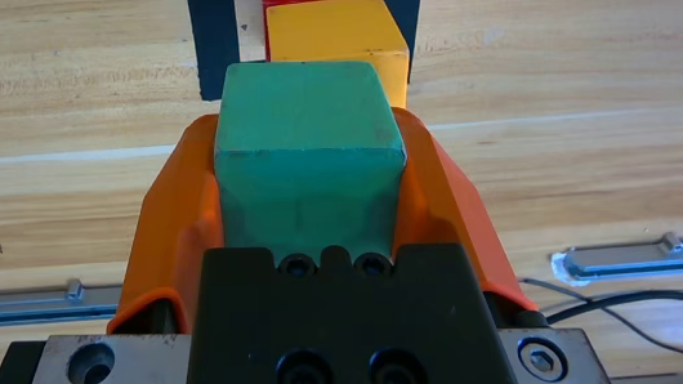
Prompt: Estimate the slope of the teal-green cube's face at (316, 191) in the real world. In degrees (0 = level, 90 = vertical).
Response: 4 deg.

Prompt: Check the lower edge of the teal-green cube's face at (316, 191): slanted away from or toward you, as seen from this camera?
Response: Away from me.

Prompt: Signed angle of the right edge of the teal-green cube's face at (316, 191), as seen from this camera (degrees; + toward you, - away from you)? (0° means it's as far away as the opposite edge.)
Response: -7

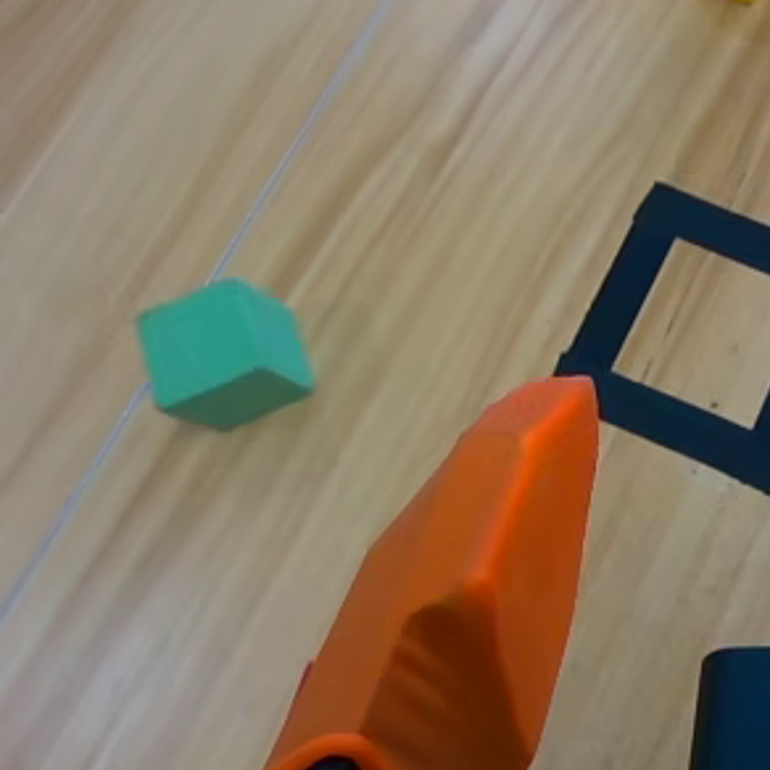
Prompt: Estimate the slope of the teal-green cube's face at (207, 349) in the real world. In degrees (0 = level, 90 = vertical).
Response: 2 deg.

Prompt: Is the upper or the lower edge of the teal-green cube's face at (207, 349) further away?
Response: The upper edge.

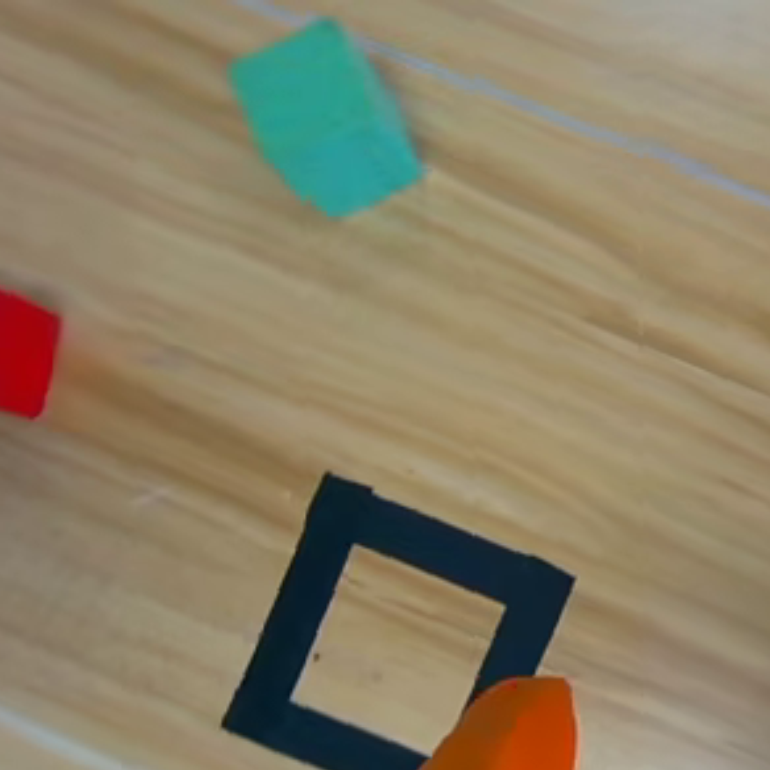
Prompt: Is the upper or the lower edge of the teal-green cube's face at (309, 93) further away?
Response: The upper edge.

